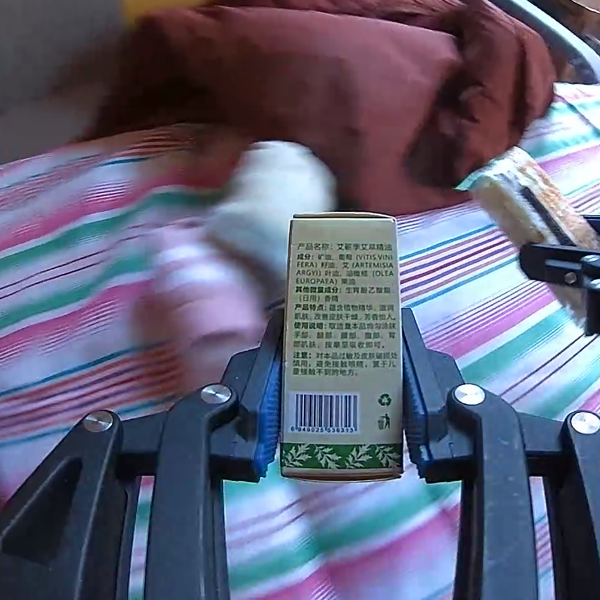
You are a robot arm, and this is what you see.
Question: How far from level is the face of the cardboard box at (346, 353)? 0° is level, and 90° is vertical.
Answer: 14°.

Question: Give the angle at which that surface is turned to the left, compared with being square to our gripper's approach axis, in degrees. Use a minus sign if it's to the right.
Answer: 2

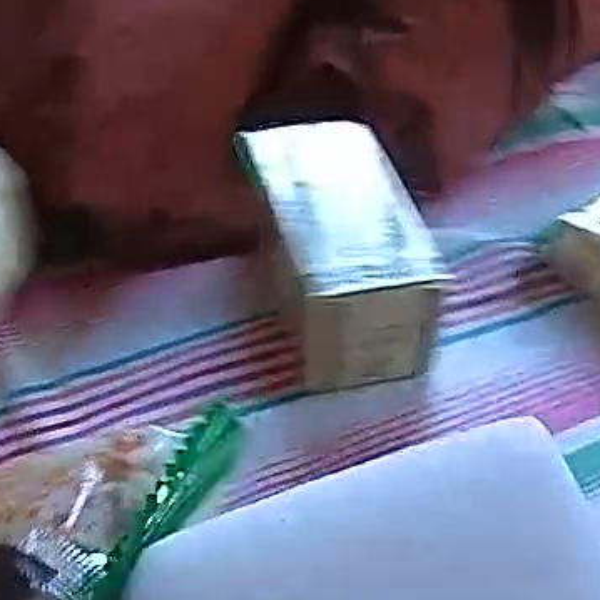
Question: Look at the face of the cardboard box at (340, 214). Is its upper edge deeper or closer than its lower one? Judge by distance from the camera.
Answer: Deeper.

